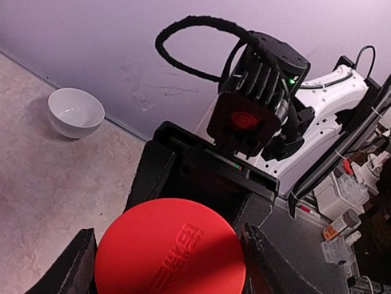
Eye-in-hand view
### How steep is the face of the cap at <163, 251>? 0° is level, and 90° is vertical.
33 deg

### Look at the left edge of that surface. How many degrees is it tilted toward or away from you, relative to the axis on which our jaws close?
5 deg toward

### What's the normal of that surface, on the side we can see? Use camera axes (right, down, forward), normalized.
[0.16, -0.38, -0.91]

